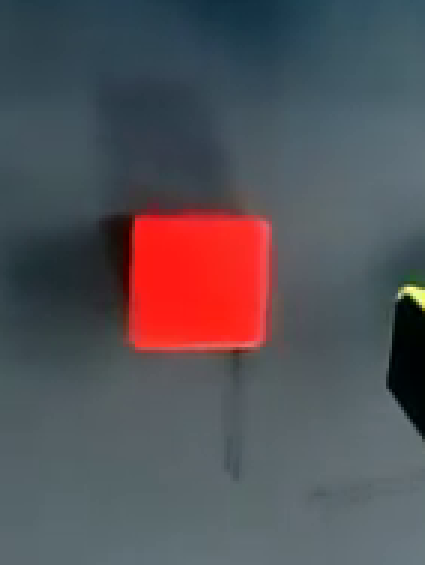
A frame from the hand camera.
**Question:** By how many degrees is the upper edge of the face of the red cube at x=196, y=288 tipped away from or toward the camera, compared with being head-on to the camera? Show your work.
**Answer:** Normal (right, down, forward): x=0.15, y=0.10, z=-0.98
Result: toward by 6°

